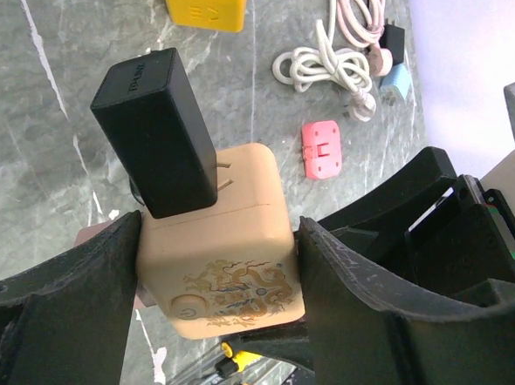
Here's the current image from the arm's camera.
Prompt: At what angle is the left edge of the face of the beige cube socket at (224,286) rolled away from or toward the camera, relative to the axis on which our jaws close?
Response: 4 degrees toward

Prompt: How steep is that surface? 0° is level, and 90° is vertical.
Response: 49 degrees

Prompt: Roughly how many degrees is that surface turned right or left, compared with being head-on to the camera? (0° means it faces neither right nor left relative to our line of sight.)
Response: 3 degrees right

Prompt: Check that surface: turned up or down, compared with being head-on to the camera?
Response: Down

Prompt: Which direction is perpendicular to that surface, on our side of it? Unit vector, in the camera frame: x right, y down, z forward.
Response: x=0.10, y=0.58, z=-0.81

